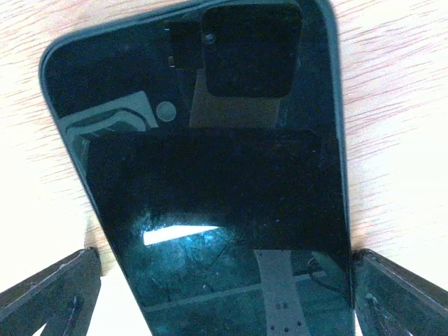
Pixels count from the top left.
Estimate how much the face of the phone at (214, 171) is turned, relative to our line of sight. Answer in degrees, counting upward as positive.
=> -19
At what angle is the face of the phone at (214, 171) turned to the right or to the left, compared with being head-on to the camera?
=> To the left by 4 degrees.
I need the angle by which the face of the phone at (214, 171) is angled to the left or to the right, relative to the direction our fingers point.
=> To the left by 2 degrees.
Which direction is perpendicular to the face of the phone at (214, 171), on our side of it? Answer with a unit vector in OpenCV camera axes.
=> [-0.04, 0.32, -0.95]
